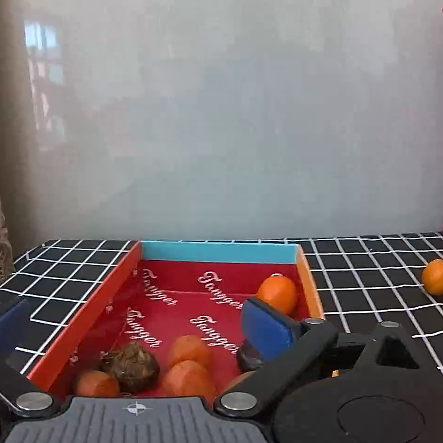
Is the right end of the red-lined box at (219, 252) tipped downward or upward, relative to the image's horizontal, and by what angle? Downward by 2 degrees.
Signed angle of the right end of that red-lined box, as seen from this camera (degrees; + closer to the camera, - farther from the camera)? 5
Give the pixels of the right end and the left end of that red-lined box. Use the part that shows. (298, 254) and (140, 250)
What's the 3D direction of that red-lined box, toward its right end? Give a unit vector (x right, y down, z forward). x=1.00, y=0.01, z=-0.09
